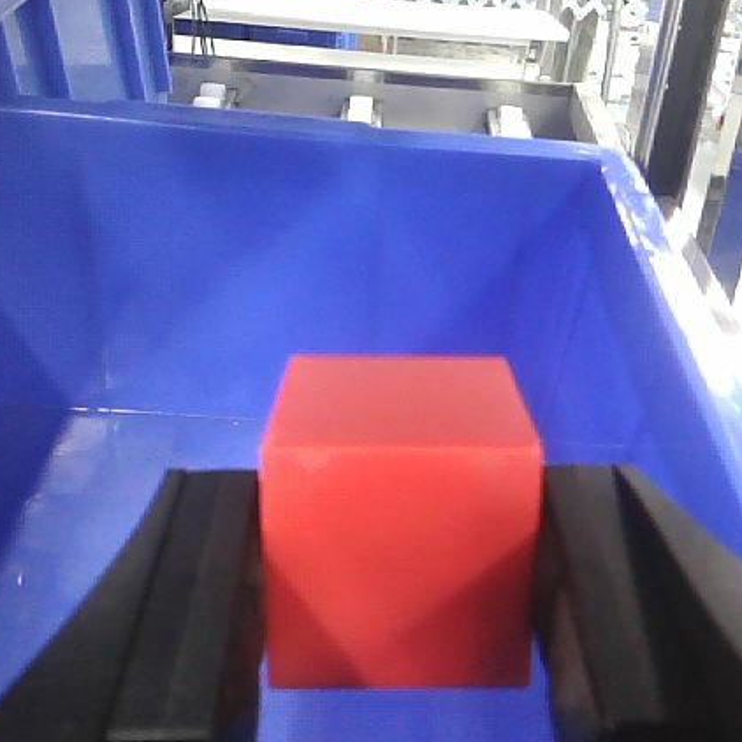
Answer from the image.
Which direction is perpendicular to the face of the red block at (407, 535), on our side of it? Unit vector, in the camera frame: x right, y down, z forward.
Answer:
(0.01, 0.37, -0.93)
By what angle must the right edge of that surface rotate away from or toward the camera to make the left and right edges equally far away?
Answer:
turn it 3 deg toward the camera
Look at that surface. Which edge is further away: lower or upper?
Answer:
lower
